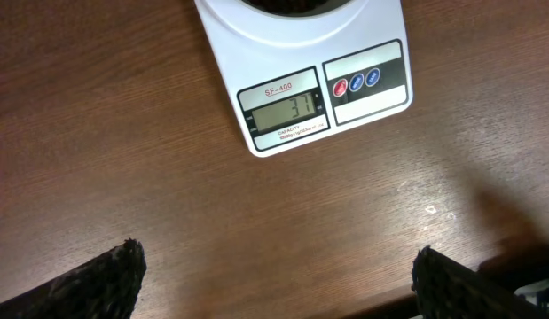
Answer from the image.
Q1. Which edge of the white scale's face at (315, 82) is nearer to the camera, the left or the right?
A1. Left.

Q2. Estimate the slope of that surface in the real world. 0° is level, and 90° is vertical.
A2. 7 deg.

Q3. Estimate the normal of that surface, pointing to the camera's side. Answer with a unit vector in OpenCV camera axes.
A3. (0.10, 0.36, -0.93)

